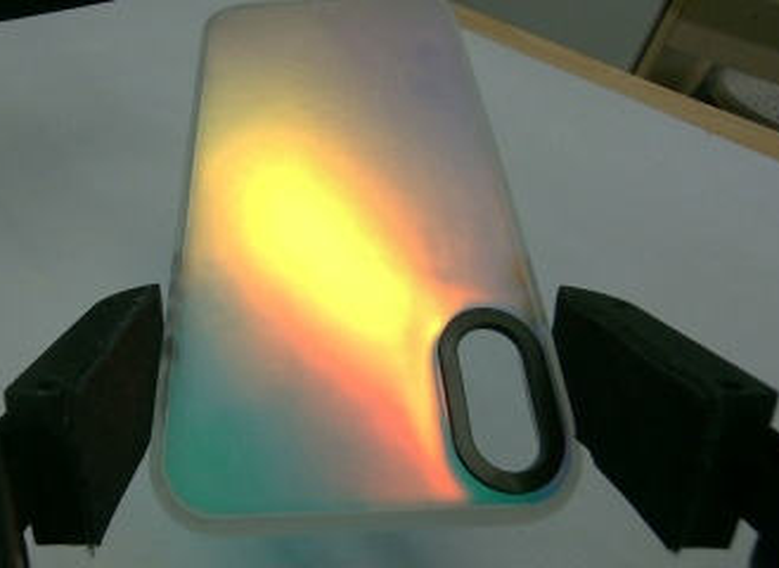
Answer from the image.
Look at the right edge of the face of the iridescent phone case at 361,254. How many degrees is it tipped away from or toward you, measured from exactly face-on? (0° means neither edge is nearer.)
away by 4°

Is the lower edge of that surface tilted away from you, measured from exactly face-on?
no

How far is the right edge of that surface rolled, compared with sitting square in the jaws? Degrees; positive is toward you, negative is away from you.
2

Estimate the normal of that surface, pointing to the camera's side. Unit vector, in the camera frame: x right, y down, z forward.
(0.11, -0.49, -0.86)

